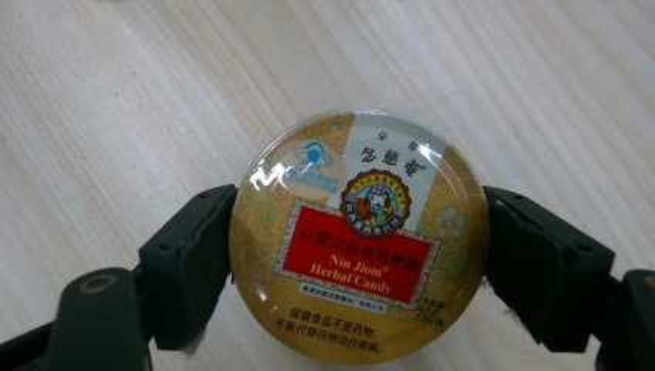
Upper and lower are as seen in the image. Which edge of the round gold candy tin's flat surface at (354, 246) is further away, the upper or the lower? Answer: The lower edge
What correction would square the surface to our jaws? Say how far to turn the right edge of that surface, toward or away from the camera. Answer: Turn it toward the camera by 3°
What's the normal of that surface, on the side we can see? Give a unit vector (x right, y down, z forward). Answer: x=0.07, y=0.14, z=-0.99
